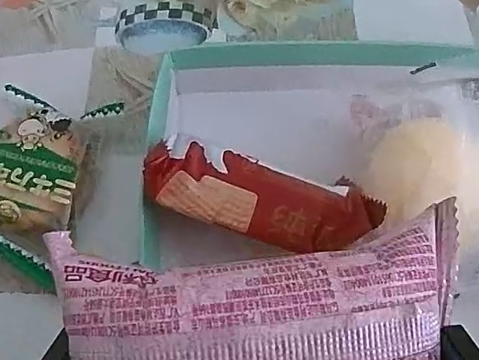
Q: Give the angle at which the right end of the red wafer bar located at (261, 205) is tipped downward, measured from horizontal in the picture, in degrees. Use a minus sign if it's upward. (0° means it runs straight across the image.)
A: 15
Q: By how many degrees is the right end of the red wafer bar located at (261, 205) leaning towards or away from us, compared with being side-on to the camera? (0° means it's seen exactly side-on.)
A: 4 deg towards
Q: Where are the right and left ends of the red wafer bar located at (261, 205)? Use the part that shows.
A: (380, 237) and (141, 172)
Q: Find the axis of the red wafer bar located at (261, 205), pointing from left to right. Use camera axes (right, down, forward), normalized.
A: (0.96, 0.26, -0.11)
